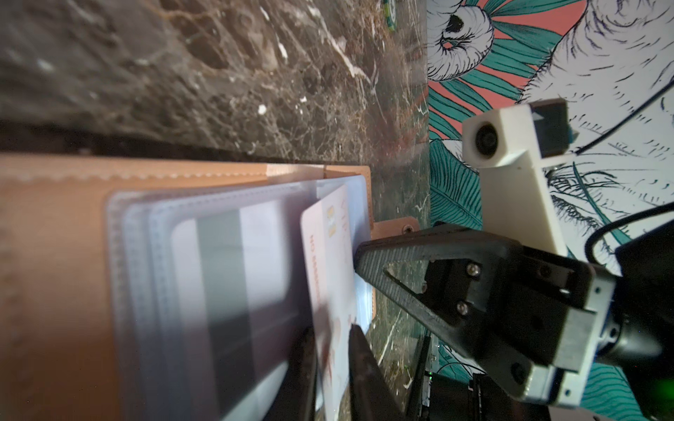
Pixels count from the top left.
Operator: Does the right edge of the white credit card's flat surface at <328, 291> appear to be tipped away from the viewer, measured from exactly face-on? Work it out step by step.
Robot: Normal (right, down, forward): x=0.92, y=-0.03, z=-0.38
Result: Yep.
